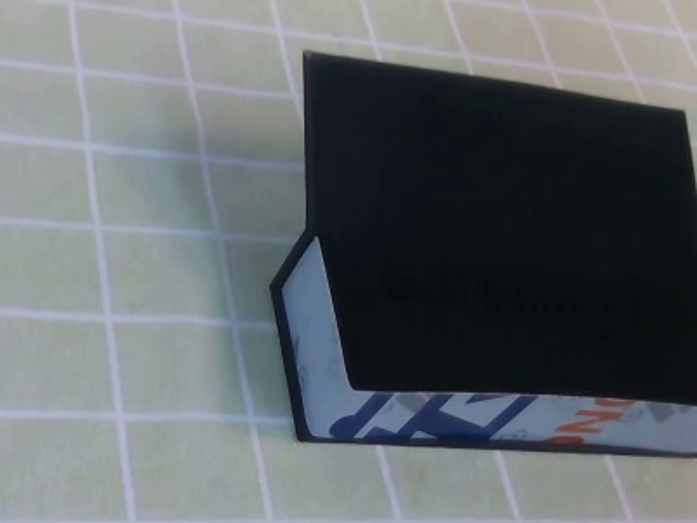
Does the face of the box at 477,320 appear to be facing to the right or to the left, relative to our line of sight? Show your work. Normal (right, down, forward): x=0.36, y=-0.43, z=-0.83
Result: right
